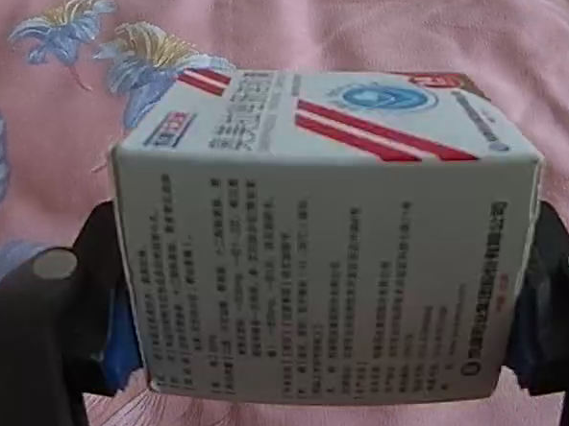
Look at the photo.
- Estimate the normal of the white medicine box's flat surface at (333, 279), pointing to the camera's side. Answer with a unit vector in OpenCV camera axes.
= [-0.06, 0.45, -0.89]
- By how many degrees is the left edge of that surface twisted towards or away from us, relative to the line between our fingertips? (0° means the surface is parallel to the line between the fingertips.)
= 0°
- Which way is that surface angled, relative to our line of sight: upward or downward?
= down
